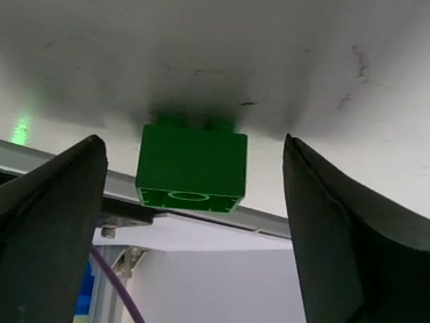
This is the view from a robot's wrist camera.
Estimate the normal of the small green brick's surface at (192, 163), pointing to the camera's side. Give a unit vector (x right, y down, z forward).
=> (0.06, -0.27, -0.96)
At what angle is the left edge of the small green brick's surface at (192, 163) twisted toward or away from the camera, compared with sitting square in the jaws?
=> Toward the camera by 3°.
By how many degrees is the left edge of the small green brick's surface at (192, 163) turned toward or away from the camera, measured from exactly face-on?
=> Toward the camera by 1°.
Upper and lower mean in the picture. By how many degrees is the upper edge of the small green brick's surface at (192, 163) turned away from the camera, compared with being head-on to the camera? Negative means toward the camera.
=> 15
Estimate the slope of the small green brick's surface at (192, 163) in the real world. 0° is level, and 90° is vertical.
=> 89°.
